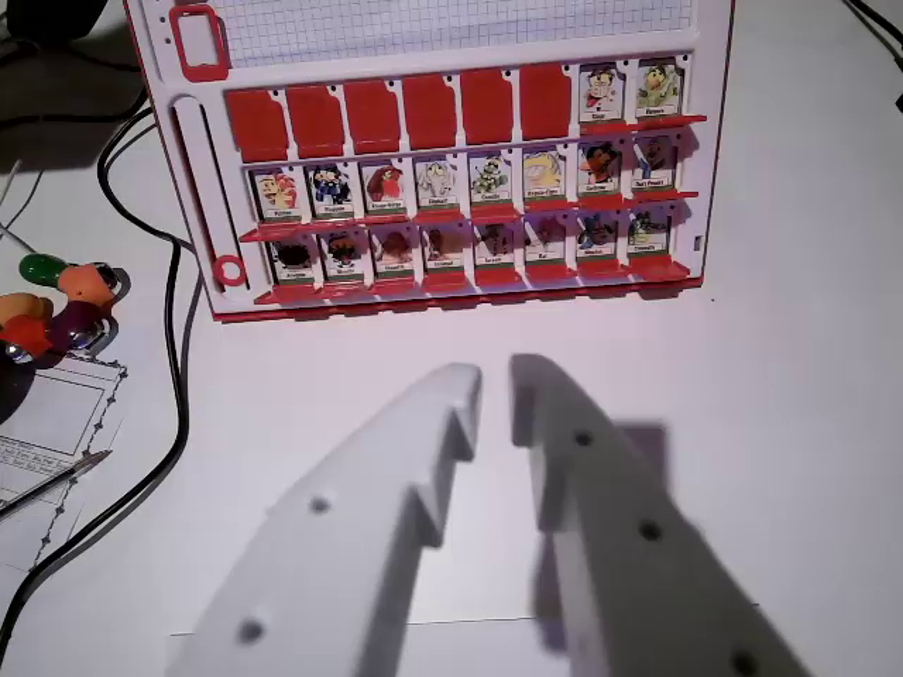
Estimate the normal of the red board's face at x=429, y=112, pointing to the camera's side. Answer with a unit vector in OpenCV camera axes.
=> [-0.01, 0.42, -0.91]
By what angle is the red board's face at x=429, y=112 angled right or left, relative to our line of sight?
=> 3° left
